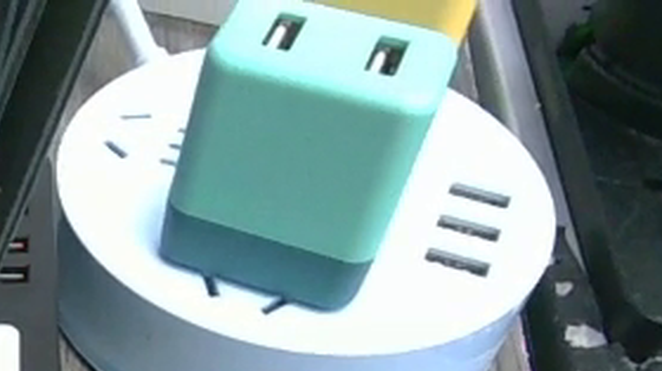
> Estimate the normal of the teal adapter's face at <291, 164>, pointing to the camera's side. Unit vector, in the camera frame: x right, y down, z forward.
x=-0.13, y=0.47, z=-0.88
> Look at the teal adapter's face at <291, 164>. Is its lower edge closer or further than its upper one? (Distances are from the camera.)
Further
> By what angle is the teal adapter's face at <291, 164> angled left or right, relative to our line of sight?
Left by 10°
